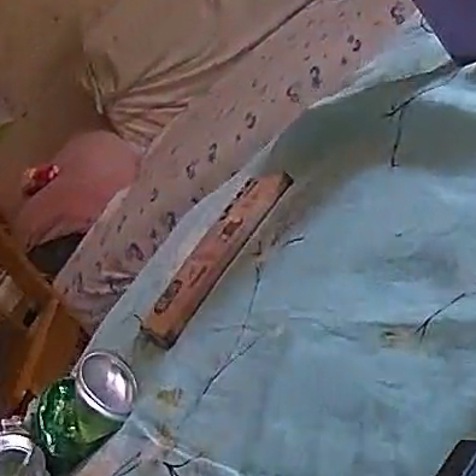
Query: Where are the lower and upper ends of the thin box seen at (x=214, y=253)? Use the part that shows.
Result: (x=150, y=340) and (x=282, y=169)
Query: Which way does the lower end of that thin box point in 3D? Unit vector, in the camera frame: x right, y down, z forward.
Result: [-0.64, 0.74, -0.22]
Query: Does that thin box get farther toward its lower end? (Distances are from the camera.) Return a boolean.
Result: false
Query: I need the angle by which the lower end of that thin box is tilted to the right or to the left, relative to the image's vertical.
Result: left by 38°
